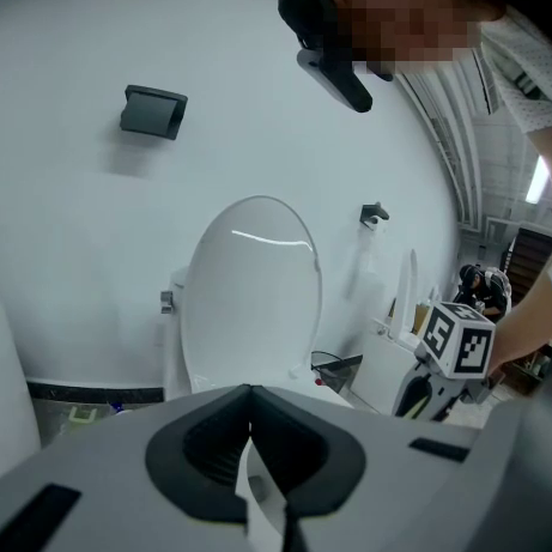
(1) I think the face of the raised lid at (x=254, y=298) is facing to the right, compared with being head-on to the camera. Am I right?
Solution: Yes
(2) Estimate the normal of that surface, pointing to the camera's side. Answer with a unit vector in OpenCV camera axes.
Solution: x=0.58, y=0.01, z=-0.81
